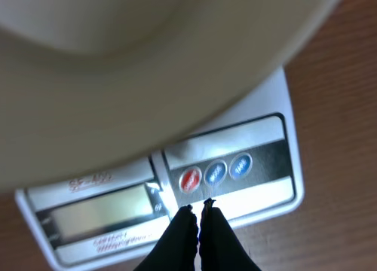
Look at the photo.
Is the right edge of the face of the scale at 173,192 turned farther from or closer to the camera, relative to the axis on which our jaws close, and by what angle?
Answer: farther by 6 deg
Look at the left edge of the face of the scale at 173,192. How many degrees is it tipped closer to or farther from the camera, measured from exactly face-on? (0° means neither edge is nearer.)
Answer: 0 deg
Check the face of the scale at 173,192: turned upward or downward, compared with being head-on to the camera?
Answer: down
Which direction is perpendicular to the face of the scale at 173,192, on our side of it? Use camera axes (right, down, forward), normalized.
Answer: [0.06, 0.24, -0.97]
